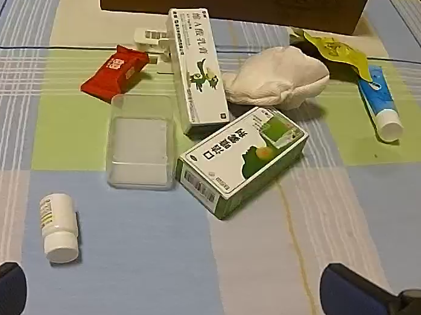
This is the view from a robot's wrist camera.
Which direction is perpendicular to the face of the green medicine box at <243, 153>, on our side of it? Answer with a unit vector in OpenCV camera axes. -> (0.17, -0.64, -0.75)
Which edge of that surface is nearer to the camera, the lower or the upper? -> Lower
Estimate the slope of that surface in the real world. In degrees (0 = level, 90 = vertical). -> 2 degrees
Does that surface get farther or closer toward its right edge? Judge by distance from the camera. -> Farther
